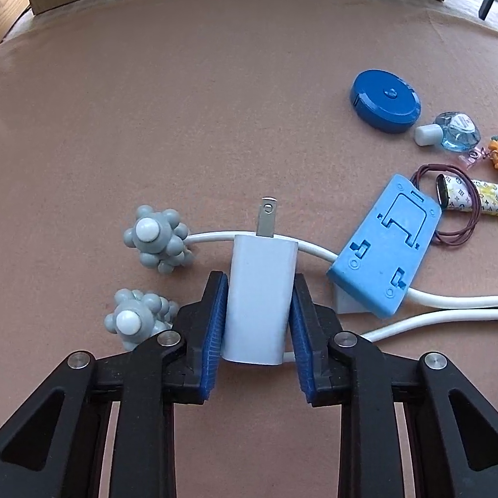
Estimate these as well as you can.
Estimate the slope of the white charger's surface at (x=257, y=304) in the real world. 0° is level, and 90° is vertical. 15 degrees
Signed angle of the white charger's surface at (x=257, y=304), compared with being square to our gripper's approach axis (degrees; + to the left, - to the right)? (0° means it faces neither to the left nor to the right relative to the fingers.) 2
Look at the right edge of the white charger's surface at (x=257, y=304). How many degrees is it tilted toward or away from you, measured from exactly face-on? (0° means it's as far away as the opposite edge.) 1 degree toward me
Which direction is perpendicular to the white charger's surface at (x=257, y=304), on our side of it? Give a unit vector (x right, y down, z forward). [-0.05, -0.01, -1.00]
